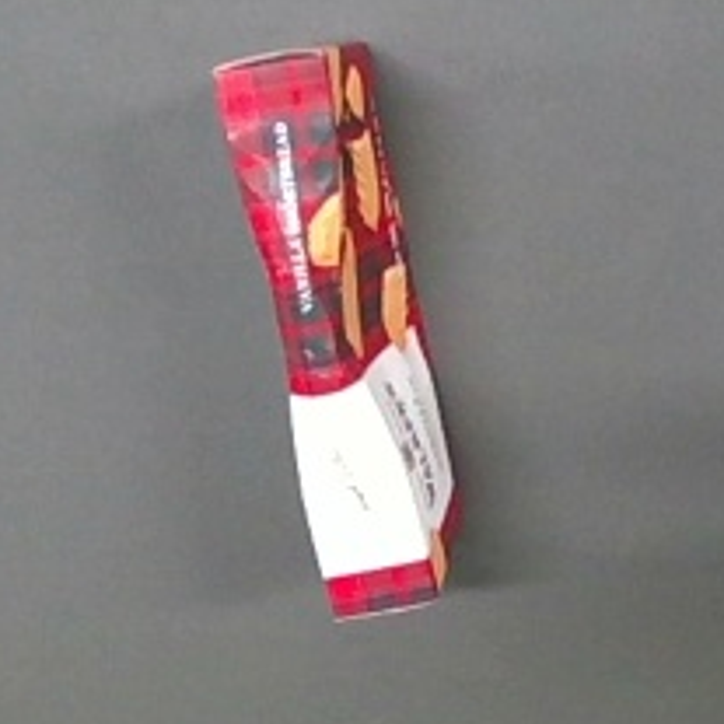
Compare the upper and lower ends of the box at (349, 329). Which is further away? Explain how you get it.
Ends: lower (401, 608); upper (298, 48)
Axis, upper to lower (right, down, forward): [0.18, 0.96, 0.22]
Result: the lower end
